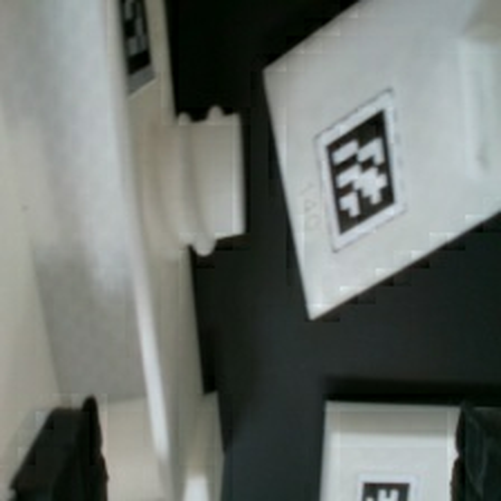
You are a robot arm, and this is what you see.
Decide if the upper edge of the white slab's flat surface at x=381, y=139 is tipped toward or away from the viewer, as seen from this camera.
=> toward
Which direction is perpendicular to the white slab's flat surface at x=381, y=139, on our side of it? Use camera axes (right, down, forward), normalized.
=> [-0.03, 0.37, -0.93]
